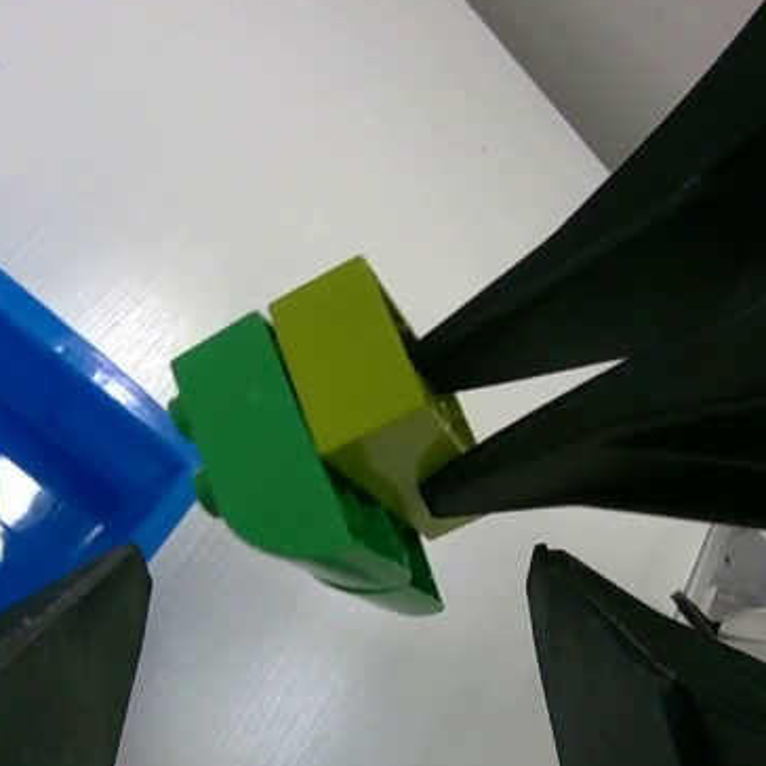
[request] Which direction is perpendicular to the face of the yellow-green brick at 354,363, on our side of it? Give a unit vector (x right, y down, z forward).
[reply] (-0.28, -0.38, -0.88)
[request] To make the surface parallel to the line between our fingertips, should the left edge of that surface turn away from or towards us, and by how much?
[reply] Turn it towards us by 17 degrees.
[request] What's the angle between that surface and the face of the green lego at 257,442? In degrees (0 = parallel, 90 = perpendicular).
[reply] 2 degrees.
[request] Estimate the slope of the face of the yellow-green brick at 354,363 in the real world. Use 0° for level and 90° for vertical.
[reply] 49 degrees.
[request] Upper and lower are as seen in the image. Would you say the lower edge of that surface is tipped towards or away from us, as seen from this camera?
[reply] Towards us.
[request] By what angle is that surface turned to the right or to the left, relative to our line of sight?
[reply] To the left by 20 degrees.
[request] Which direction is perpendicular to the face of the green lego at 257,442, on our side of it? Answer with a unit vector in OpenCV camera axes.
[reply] (-0.32, -0.39, -0.86)
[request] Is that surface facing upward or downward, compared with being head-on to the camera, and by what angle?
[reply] Upward by 21 degrees.
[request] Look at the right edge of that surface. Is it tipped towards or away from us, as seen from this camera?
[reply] Towards us.
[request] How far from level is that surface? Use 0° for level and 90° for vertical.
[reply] 51 degrees.
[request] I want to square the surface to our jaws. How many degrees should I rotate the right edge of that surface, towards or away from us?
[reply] Turn it away from us by 19 degrees.
